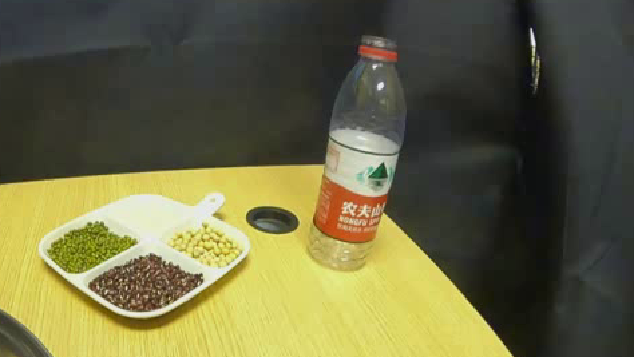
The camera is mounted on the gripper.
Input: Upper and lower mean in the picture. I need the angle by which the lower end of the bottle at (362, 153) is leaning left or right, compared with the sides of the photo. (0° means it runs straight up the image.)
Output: Left by 11 degrees.
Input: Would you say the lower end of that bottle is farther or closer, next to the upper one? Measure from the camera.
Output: Farther.
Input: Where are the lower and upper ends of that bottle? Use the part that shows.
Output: (331, 267) and (378, 37)
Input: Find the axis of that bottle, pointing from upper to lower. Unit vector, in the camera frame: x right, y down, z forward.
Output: [-0.20, 0.96, 0.22]
